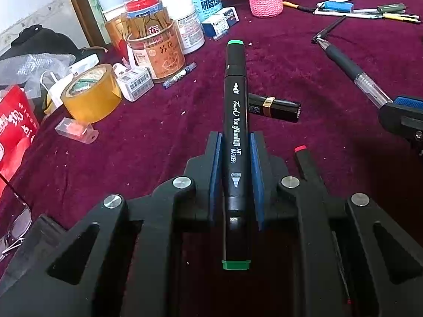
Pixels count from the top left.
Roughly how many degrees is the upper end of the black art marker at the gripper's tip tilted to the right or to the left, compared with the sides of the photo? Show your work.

Ends: upper <234, 40>; lower <237, 270>
Result: 1 degree left

